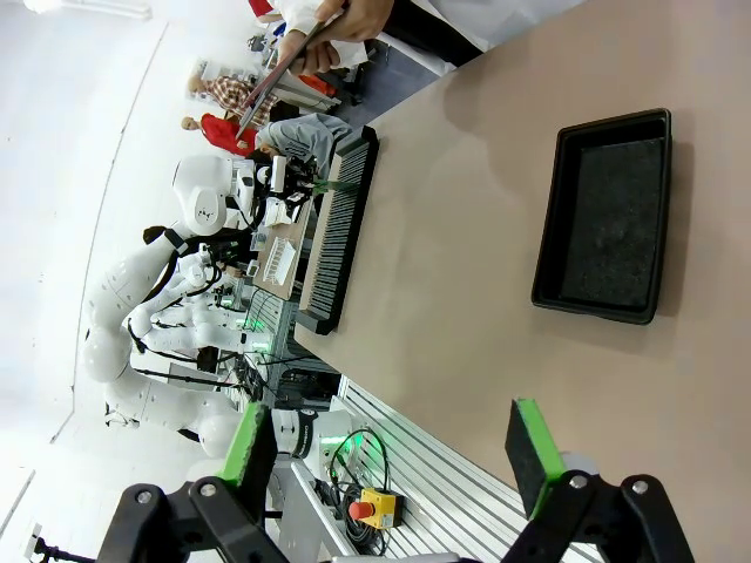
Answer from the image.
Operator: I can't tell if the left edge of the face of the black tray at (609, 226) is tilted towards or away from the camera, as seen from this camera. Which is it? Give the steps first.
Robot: Normal (right, down, forward): (-0.88, -0.22, -0.41)
Result: Away
